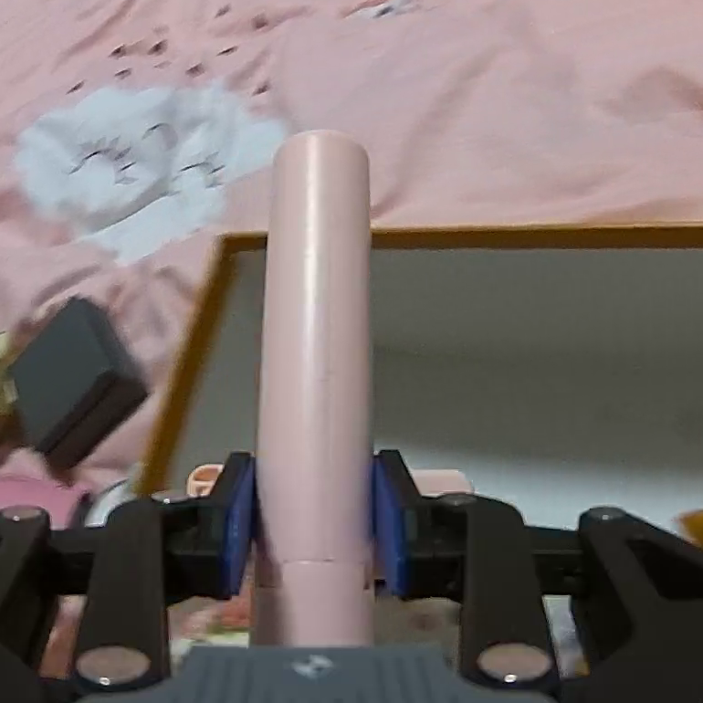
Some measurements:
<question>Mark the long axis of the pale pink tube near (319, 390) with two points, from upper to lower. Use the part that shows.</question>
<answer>(319, 131) and (318, 647)</answer>
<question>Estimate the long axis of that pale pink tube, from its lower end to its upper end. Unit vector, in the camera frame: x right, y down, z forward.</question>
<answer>[-0.02, -0.92, 0.38]</answer>
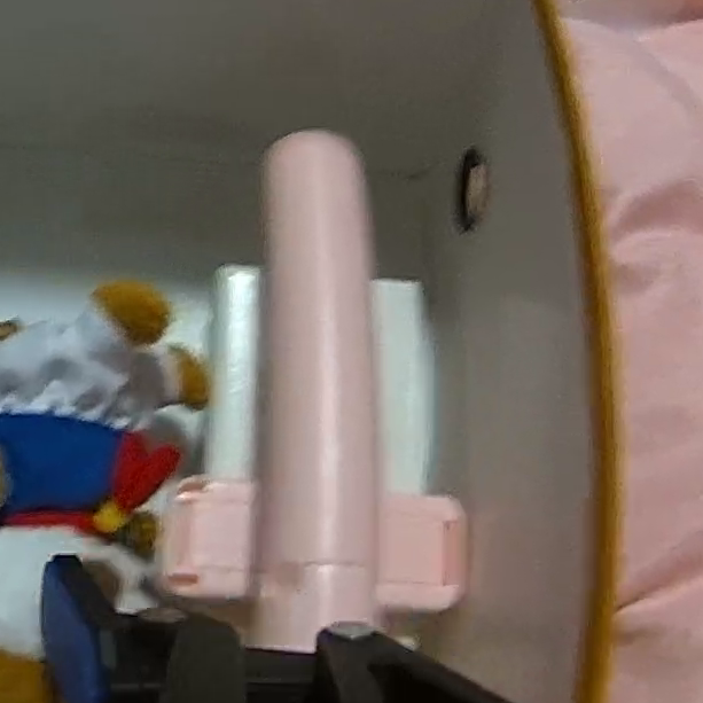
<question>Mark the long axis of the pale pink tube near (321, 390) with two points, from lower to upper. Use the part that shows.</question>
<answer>(309, 649) and (310, 132)</answer>
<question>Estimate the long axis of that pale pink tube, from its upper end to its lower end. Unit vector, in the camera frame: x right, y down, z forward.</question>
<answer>[0.03, 0.89, -0.46]</answer>
